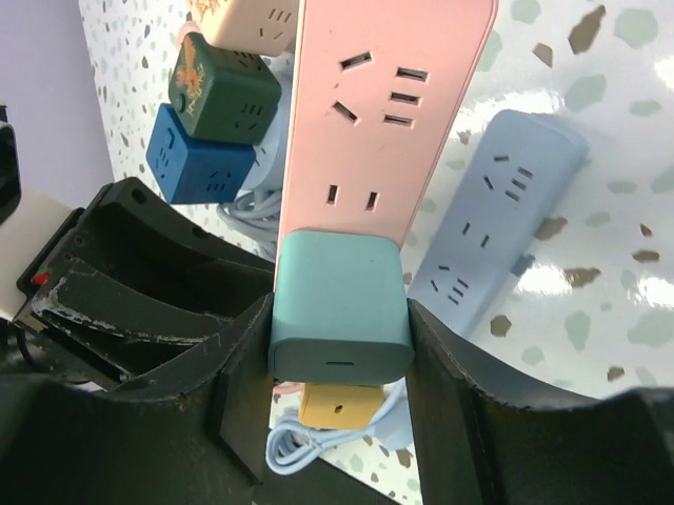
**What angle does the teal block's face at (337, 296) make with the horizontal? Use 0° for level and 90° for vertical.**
72°

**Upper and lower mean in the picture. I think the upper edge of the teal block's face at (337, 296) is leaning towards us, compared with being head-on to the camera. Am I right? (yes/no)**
No

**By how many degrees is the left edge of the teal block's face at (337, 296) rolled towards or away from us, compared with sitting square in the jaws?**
7° towards

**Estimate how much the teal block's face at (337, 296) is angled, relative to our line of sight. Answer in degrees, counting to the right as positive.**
7

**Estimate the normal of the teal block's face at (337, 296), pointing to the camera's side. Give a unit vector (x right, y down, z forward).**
(0.10, -0.67, -0.74)

